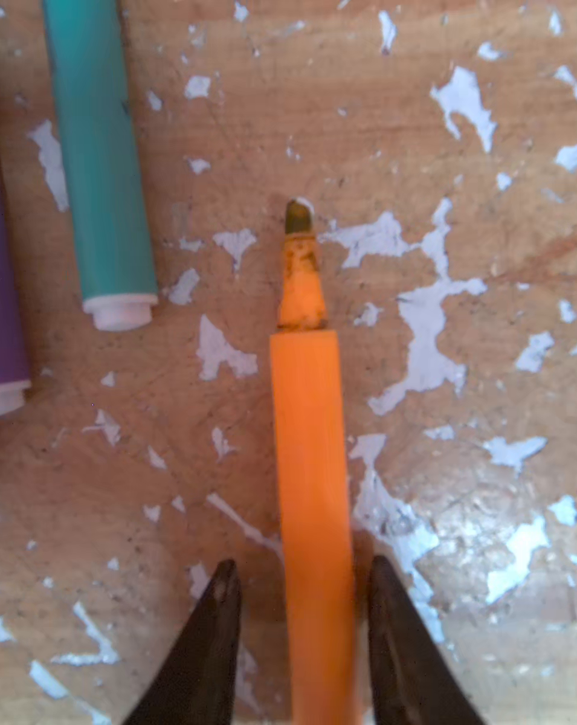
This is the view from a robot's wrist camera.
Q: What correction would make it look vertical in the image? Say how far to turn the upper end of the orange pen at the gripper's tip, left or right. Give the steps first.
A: Ends: upper x=293, y=200; lower x=334, y=724
Result: Turn it right by 4 deg
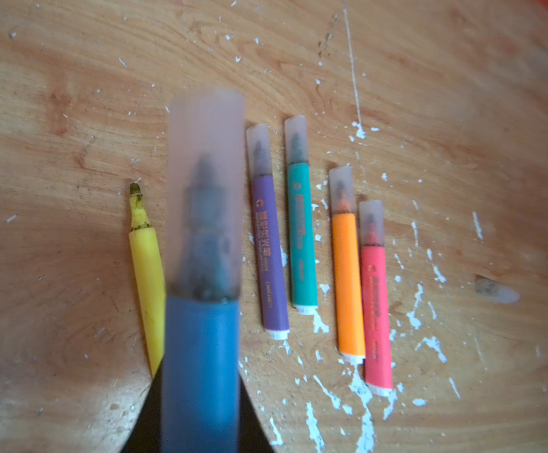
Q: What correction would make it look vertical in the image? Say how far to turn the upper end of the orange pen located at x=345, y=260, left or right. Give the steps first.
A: Ends: upper x=339, y=167; lower x=352, y=364
Result: Turn it right by 4 deg
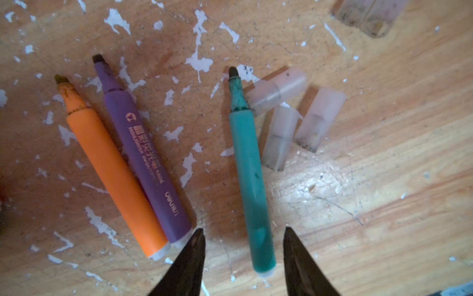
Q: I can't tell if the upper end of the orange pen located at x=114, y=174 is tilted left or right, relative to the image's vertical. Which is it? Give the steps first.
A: Ends: upper x=57, y=75; lower x=162, y=256
Result: Left
